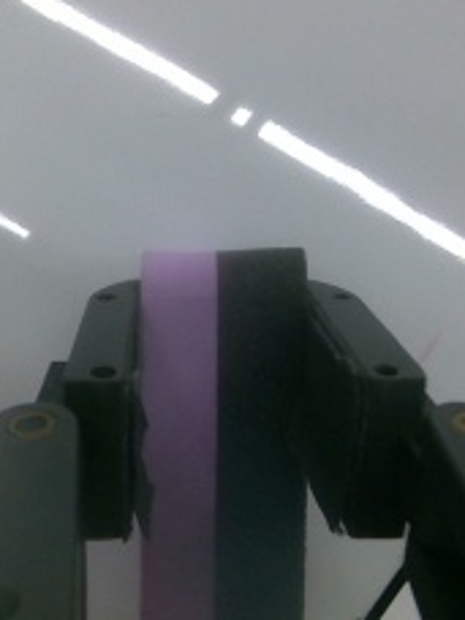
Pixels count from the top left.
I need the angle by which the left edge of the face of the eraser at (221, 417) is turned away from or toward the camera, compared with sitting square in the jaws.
Away by 4°
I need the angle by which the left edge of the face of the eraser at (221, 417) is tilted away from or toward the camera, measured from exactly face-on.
Toward by 2°
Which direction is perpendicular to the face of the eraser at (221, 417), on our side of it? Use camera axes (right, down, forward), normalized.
(0.06, 0.05, -1.00)
